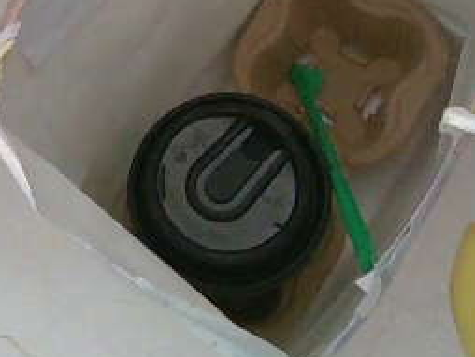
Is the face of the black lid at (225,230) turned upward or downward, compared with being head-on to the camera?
Upward
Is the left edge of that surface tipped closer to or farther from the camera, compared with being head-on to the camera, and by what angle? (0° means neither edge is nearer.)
Farther from the camera by 6 degrees
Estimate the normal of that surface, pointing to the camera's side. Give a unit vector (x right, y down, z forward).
x=-0.08, y=-0.25, z=-0.97
